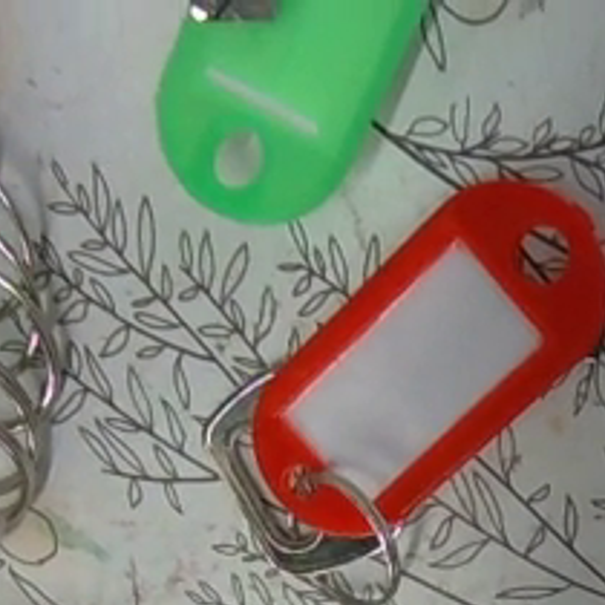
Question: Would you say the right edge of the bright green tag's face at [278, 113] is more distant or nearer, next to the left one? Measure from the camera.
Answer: Nearer.

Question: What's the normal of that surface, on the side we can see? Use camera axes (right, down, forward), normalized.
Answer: x=-0.40, y=0.02, z=-0.92

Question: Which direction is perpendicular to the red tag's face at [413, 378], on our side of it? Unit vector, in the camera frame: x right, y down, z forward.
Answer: x=-0.37, y=0.03, z=-0.93

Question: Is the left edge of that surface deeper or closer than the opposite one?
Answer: Deeper.

